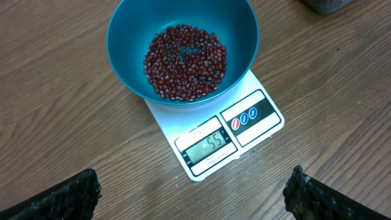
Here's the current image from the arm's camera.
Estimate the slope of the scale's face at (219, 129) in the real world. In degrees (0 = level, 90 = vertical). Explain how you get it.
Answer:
Normal (right, down, forward): (0.00, -0.19, -0.98)
Up: (-0.05, -0.28, -0.96)
Result: 6°
